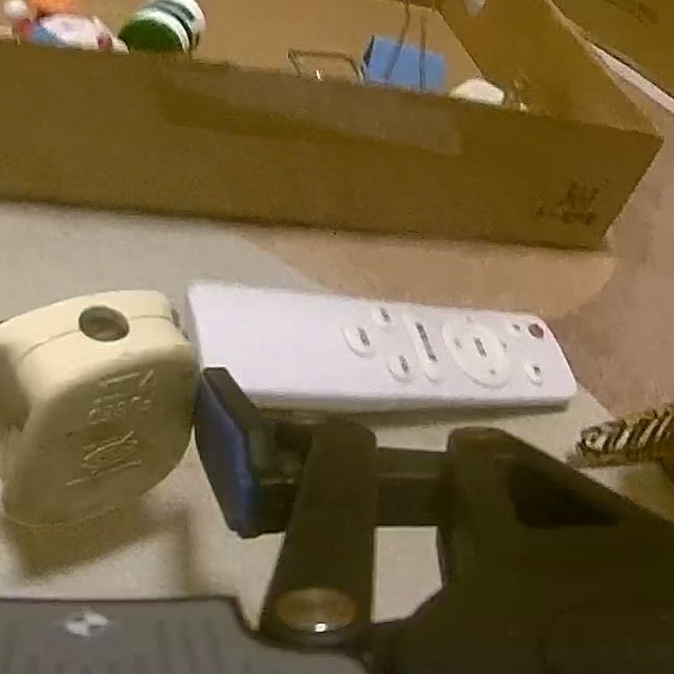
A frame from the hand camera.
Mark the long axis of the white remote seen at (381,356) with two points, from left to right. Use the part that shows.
(181,340) and (579,365)
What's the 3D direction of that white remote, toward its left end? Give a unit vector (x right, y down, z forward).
(-0.85, -0.08, -0.52)
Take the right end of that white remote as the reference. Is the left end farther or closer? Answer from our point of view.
closer
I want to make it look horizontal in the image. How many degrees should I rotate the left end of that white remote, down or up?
turn it 3° down
